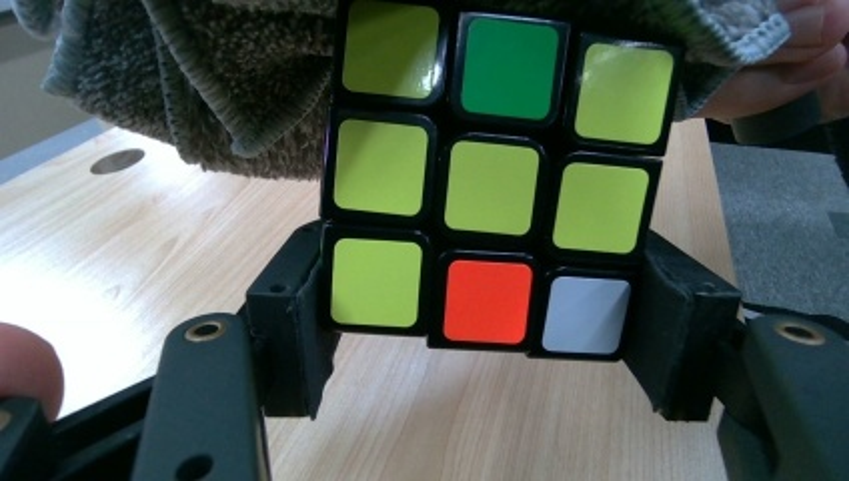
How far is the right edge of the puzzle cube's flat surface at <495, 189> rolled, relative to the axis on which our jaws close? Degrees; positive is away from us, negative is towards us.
1
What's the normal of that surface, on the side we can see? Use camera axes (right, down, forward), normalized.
[0.02, 0.25, -0.97]
